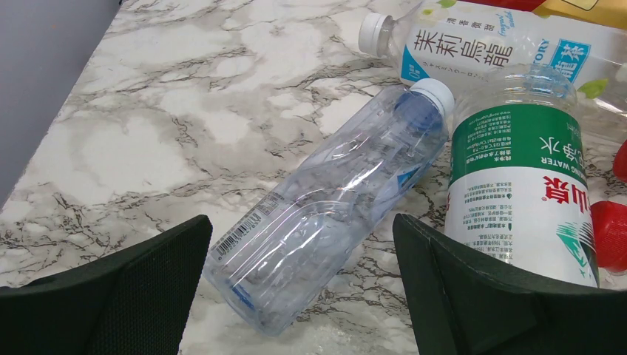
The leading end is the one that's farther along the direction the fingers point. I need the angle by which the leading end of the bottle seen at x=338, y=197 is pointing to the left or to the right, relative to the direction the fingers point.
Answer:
To the right by 43 degrees
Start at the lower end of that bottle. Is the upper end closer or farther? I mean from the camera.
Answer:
Farther
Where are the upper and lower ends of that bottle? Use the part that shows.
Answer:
x=444, y=85 and x=233, y=308
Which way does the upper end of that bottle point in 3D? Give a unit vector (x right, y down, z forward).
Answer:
x=0.67, y=-0.66, z=0.33
